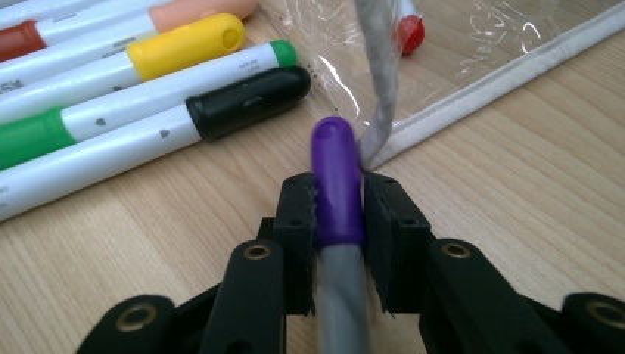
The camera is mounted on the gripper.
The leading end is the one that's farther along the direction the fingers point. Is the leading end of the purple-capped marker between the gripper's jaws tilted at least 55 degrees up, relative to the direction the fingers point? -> No.
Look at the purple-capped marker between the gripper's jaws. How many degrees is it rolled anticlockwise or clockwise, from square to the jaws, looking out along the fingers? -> 3 degrees anticlockwise.
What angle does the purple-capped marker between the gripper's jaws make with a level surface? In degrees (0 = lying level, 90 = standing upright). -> 1 degree.
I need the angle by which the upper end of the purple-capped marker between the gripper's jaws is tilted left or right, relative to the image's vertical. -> 5 degrees left.
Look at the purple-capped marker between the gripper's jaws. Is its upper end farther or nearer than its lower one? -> Farther.
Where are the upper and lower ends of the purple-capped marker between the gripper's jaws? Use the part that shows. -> [332, 116] and [343, 246]
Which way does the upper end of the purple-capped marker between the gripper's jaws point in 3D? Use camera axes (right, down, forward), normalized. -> x=-0.04, y=-0.90, z=0.43
